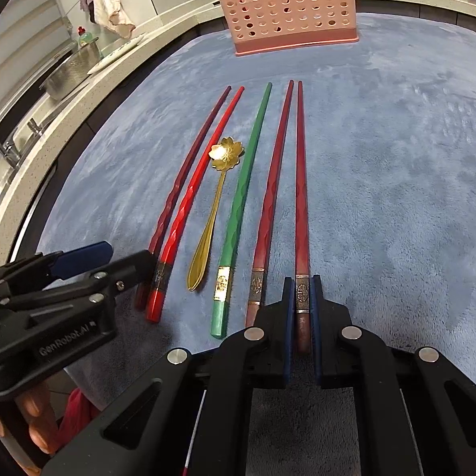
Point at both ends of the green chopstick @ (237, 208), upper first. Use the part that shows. (271, 82) and (217, 338)
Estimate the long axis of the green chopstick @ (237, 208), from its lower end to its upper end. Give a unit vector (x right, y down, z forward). [0.16, -0.89, 0.43]
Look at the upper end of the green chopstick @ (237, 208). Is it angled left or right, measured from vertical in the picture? Right
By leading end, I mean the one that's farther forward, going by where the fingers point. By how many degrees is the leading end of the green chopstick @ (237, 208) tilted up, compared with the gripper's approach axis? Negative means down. 45
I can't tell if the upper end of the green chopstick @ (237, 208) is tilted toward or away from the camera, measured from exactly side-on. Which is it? Away
